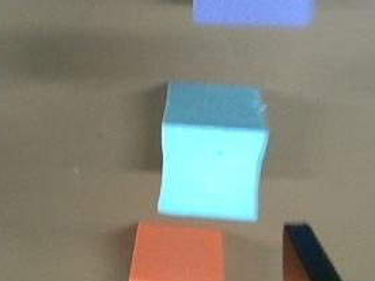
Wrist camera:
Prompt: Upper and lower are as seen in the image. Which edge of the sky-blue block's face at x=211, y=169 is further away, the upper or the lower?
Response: the lower edge

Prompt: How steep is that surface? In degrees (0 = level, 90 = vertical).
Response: 2 degrees

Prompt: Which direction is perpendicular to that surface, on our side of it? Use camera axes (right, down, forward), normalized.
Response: x=-0.05, y=0.50, z=-0.87

